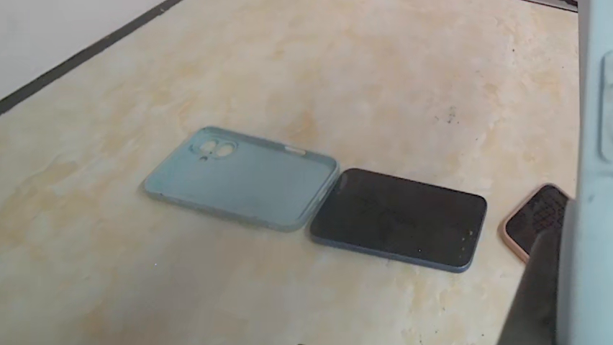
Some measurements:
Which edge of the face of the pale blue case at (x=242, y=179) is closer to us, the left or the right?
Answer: right
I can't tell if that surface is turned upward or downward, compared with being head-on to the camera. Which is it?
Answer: up
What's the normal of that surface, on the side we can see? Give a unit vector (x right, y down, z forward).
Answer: (-0.15, -0.67, -0.73)
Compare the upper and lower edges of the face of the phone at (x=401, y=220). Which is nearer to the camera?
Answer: lower
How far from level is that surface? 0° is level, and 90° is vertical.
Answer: 1°
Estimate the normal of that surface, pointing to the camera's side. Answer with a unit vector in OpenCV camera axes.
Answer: (-0.14, -0.66, -0.74)
